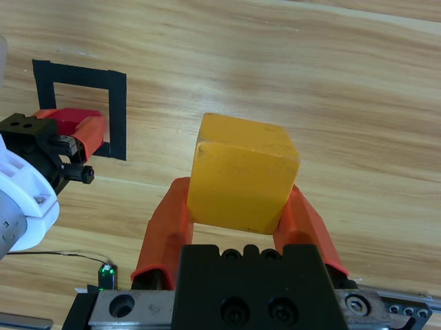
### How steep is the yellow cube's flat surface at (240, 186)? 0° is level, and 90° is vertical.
3 degrees

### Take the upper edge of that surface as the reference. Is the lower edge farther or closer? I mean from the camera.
Farther

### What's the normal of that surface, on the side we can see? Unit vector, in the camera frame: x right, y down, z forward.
(-0.03, 0.44, -0.90)

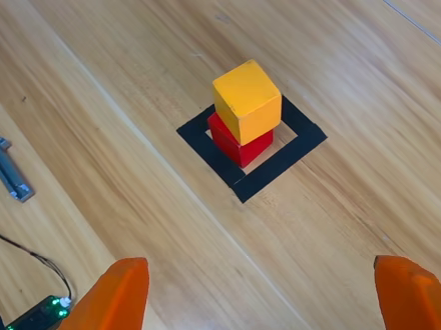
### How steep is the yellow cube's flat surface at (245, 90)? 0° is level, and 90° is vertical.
2 degrees

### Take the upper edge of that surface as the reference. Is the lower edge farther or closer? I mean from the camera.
Closer

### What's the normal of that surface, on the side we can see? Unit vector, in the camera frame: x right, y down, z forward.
(-0.11, -0.49, -0.86)

